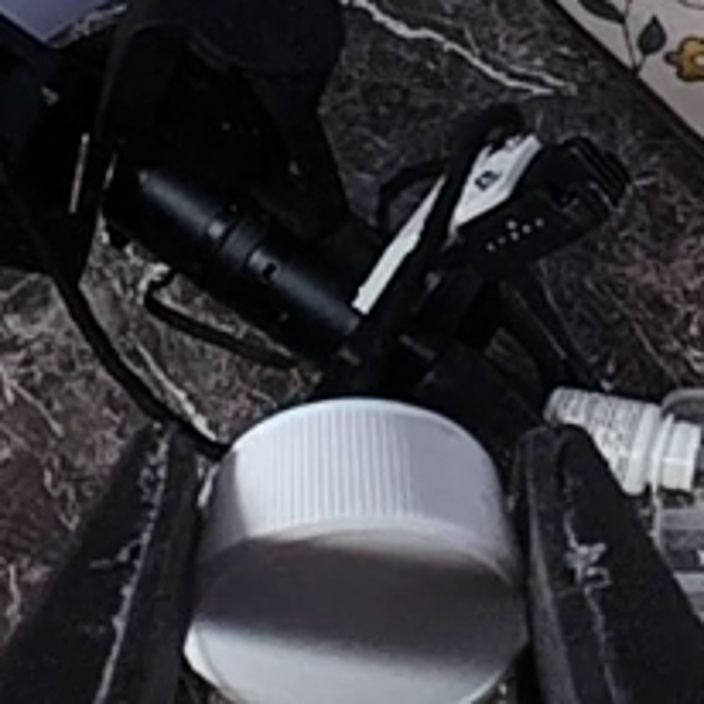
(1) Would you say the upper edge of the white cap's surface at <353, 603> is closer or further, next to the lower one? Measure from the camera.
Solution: closer
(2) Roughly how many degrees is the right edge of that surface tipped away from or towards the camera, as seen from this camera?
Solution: away by 2 degrees
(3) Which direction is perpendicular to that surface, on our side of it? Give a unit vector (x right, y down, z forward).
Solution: [0.02, 0.62, -0.79]
